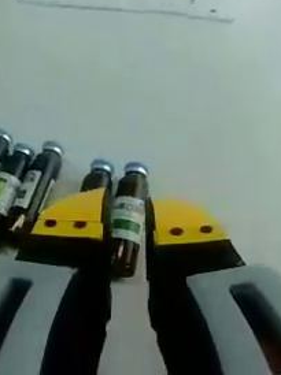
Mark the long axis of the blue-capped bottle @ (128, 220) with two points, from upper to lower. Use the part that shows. (135, 161) and (122, 277)
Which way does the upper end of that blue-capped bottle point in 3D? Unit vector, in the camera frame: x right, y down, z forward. x=0.07, y=-0.88, z=0.46
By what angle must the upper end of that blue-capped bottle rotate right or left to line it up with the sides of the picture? turn it 6° left
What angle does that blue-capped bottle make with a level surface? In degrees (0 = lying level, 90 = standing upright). 1°
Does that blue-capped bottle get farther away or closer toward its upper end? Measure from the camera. farther away
